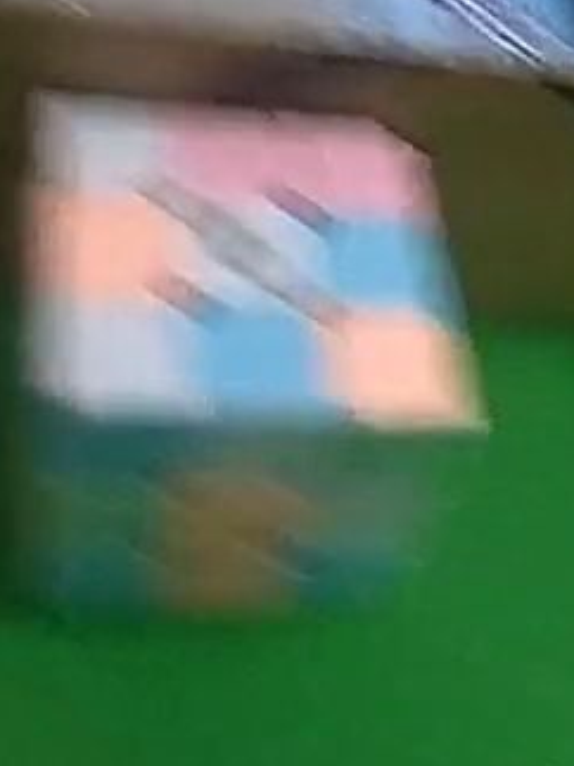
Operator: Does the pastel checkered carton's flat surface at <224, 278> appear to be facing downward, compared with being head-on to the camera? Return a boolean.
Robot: False
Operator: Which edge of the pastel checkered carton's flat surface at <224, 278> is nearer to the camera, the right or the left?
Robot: Left
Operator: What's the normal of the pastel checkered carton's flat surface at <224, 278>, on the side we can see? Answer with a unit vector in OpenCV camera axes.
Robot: [0.20, -0.57, -0.80]
